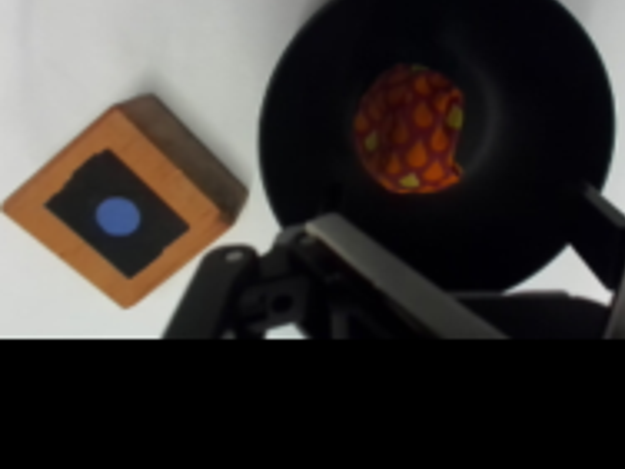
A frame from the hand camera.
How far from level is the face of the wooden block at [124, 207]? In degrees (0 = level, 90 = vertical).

1°

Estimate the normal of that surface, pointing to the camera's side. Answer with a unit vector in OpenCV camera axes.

[-0.07, 0.47, -0.88]

